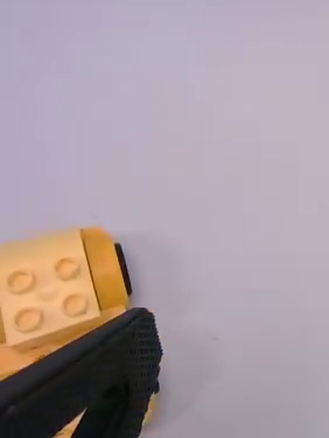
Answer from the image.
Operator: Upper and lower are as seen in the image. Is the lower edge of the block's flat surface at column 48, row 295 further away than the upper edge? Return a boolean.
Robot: false
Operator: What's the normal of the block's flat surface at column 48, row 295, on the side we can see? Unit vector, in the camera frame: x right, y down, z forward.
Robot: [0.06, -0.38, -0.92]
